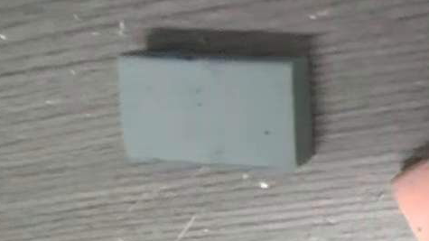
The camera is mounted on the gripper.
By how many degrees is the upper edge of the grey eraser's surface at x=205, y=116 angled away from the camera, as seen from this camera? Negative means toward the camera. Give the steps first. Normal (right, down, forward): x=-0.57, y=0.17, z=-0.80
Result: -12
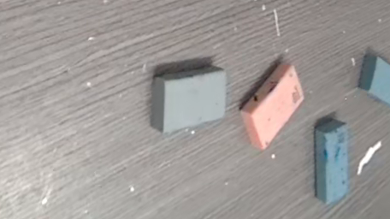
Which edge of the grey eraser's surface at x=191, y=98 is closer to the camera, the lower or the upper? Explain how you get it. Normal (right, down, forward): x=0.70, y=0.24, z=-0.67
Result: the upper edge
